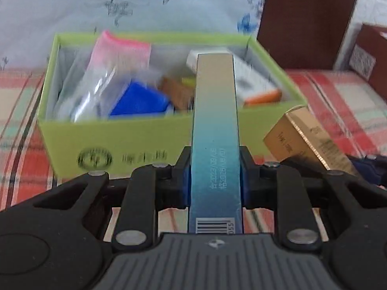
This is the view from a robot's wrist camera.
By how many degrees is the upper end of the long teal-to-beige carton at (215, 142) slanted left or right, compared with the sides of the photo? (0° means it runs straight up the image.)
1 degree right
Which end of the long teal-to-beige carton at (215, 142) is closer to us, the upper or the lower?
lower
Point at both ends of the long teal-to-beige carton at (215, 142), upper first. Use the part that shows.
(217, 50) and (213, 234)
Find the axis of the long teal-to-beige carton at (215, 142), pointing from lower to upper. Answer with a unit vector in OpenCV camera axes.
(0.07, -0.83, 0.55)
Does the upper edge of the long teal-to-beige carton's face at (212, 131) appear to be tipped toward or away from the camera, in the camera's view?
away
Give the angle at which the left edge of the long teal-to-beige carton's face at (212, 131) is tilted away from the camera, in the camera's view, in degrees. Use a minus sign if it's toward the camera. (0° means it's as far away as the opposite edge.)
-5
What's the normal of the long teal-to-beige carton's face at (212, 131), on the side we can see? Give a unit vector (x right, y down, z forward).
(0.02, -0.56, -0.83)
